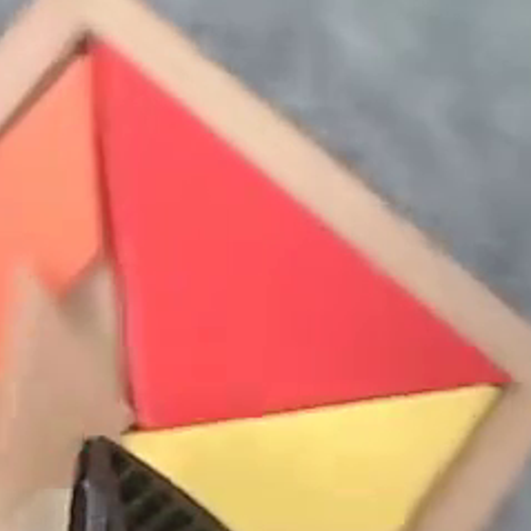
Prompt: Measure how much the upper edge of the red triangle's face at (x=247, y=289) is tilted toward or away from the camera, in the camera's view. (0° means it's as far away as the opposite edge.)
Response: away from the camera by 5°

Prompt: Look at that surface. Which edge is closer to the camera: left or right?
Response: the left edge

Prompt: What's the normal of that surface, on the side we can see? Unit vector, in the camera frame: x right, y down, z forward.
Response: (0.36, -0.11, -0.93)

